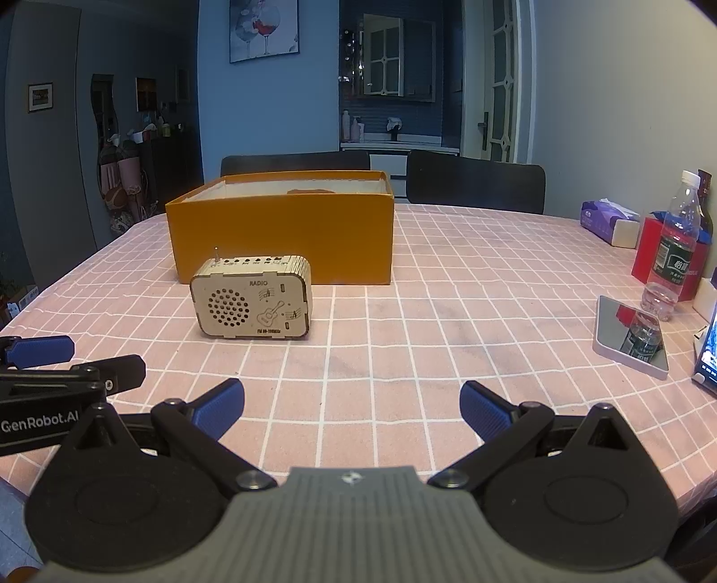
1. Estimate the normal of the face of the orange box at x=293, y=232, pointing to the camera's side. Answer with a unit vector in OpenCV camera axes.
x=-0.03, y=0.49, z=-0.87
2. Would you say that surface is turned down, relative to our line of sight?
yes
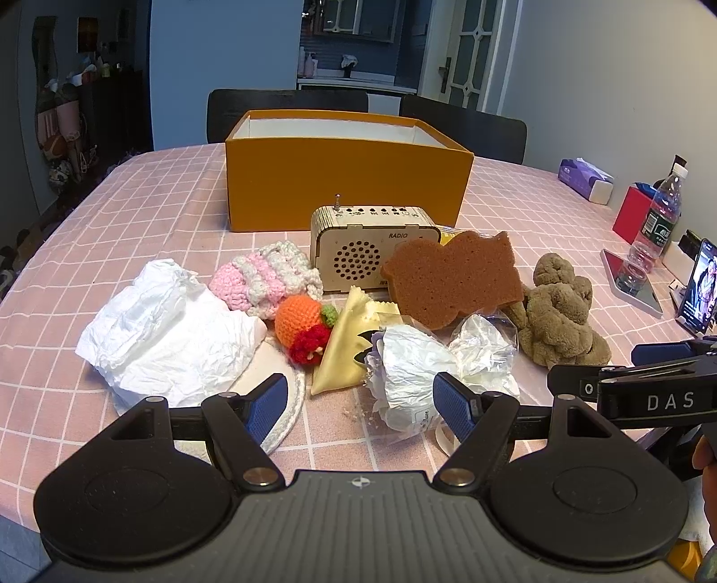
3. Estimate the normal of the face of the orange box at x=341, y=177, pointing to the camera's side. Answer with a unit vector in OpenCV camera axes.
x=0.17, y=0.64, z=-0.75
